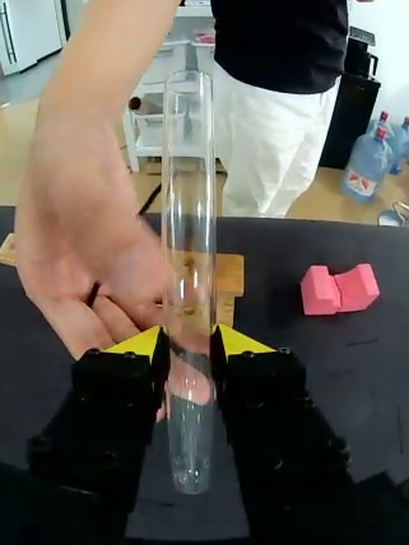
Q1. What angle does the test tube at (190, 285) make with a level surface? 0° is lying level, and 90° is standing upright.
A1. 33 degrees.

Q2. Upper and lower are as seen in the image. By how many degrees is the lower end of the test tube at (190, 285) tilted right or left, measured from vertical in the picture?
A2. Right by 1 degree.

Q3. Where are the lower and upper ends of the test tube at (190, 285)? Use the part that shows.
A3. (194, 494) and (189, 71)

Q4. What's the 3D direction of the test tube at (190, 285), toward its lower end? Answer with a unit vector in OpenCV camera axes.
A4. x=0.01, y=1.00, z=0.01

